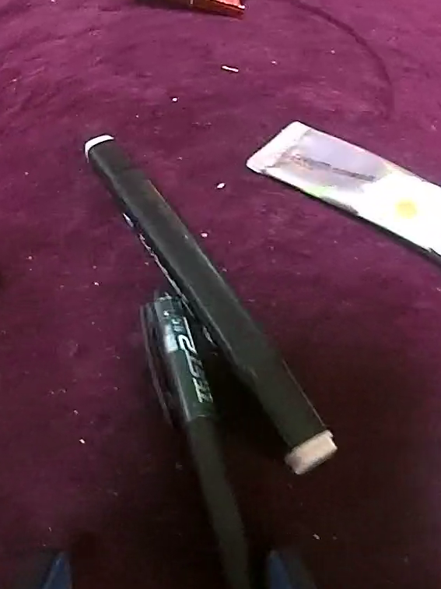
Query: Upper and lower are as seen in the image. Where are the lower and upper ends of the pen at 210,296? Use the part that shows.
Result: 321,461 and 89,140
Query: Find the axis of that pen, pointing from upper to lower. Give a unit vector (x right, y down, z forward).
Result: [0.51, 0.71, -0.48]
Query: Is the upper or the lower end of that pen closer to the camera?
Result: Lower
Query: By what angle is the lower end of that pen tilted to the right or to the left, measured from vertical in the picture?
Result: Right by 36 degrees
